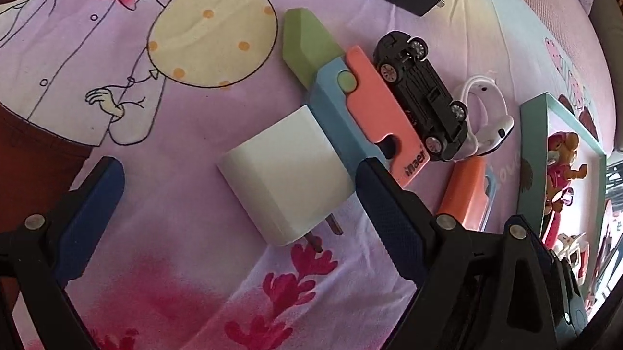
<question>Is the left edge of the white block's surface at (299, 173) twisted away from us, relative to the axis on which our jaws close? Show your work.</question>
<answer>Normal (right, down, forward): x=0.46, y=-0.05, z=-0.88
Line between the fingertips: x=0.97, y=-0.04, z=0.26
Result: No.</answer>
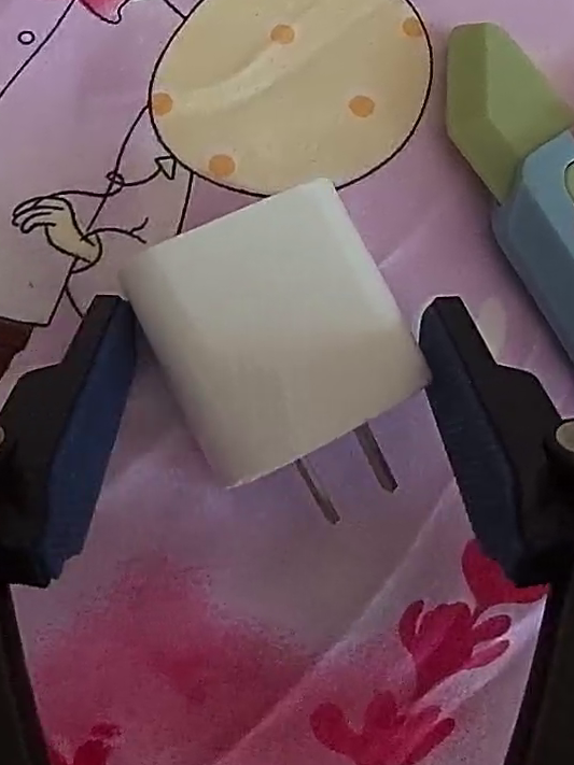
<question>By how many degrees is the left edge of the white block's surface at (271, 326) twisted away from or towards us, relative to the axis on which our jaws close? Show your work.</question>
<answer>Normal (right, down, forward): x=0.08, y=-0.05, z=-1.00
Line between the fingertips: x=1.00, y=0.00, z=0.04
Result: Towards by 2 deg.</answer>
